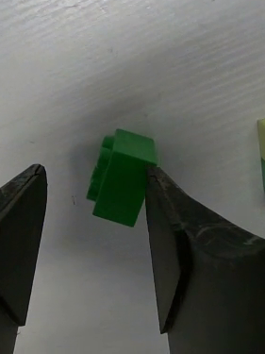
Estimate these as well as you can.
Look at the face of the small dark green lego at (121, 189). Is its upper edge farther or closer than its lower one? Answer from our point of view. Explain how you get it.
Normal (right, down, forward): [0.03, 0.45, -0.89]
Result: Closer
